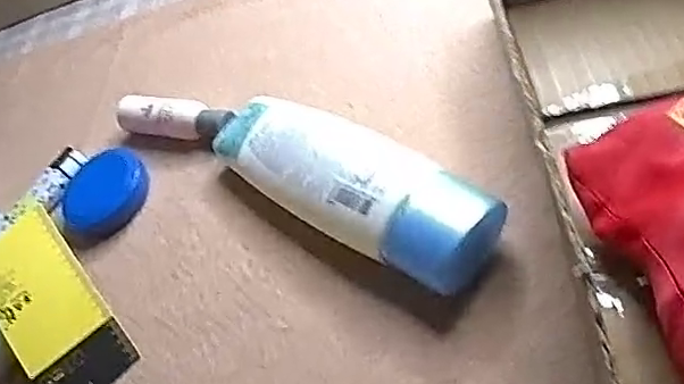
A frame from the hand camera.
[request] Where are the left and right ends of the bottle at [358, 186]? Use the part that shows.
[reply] [225, 118] and [490, 258]
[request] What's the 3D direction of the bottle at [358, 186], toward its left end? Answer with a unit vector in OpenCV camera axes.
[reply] [-0.69, -0.38, 0.62]
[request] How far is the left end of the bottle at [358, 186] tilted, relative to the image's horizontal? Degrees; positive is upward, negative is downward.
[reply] 28
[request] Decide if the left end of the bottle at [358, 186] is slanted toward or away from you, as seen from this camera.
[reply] Away
